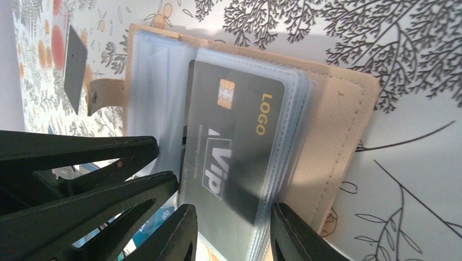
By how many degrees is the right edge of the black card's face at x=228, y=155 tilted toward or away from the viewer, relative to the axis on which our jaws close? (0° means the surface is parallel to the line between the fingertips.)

Toward by 40 deg

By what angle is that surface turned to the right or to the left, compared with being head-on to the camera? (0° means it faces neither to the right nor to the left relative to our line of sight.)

Left by 45 deg

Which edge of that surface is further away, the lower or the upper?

Lower

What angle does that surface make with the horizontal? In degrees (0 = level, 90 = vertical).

2 deg

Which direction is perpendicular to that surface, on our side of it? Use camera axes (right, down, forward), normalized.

[-0.68, 0.14, -0.72]

